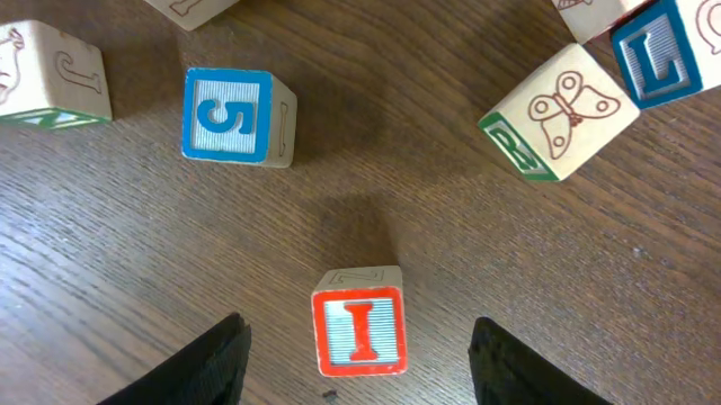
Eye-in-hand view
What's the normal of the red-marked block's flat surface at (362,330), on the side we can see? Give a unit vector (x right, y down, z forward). (-0.09, 0.05, -0.99)
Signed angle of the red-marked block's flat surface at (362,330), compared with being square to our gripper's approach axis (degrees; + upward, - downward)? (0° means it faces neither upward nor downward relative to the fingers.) 22
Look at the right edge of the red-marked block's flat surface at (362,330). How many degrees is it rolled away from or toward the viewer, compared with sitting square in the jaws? 5 degrees toward.
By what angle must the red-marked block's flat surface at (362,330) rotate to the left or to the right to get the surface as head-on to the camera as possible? Turn it 5 degrees right.
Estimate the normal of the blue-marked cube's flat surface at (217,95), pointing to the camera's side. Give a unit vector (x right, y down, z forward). (-0.10, 0.09, -0.99)
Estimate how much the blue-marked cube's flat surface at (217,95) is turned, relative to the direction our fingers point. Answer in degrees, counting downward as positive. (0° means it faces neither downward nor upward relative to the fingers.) -19
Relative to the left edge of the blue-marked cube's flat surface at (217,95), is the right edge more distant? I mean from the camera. No.
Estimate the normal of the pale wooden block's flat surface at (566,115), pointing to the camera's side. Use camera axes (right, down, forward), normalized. (-0.10, 0.08, -0.99)
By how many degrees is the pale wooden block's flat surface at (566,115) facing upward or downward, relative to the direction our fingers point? 20 degrees up.
